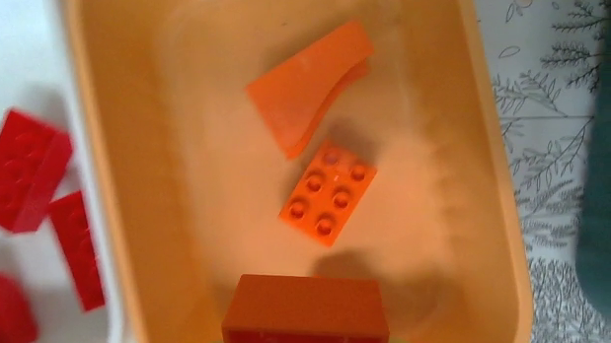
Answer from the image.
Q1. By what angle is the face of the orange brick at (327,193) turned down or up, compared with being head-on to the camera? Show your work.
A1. Normal (right, down, forward): [-0.04, -0.08, -1.00]
Result: 1 deg up.

